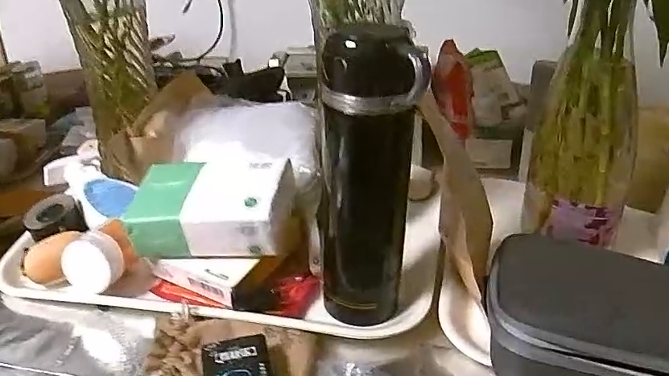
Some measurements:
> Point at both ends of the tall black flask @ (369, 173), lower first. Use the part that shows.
(357, 325) and (377, 24)
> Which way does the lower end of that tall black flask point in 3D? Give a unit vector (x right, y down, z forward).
x=-0.03, y=0.87, z=0.50
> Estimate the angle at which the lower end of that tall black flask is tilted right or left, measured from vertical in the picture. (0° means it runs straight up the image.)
4° left
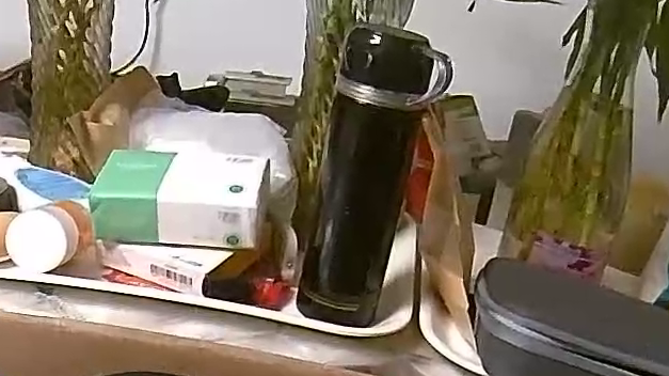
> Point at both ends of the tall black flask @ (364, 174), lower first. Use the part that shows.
(329, 322) and (398, 29)
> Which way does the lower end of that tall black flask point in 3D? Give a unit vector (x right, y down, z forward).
x=-0.20, y=0.91, z=0.36
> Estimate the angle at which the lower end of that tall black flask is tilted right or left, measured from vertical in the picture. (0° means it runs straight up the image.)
13° left
